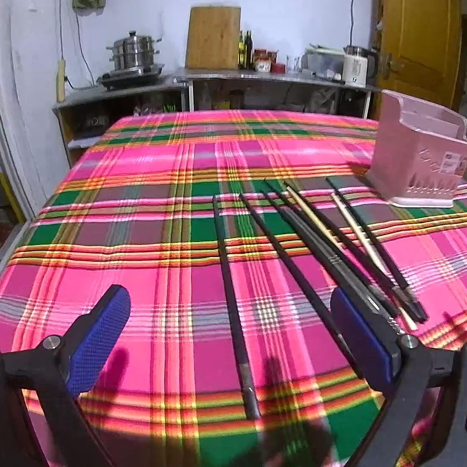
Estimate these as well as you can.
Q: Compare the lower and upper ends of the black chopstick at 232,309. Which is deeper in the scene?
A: upper
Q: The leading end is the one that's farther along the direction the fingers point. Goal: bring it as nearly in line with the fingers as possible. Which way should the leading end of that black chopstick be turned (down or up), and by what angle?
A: turn it 22 degrees down
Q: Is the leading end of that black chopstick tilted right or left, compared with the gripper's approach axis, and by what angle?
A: 9 degrees left
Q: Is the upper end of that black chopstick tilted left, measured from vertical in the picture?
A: yes
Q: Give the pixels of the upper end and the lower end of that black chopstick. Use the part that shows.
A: 213,196 and 253,419
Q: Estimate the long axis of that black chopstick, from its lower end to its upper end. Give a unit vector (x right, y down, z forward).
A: [-0.15, -0.66, 0.73]
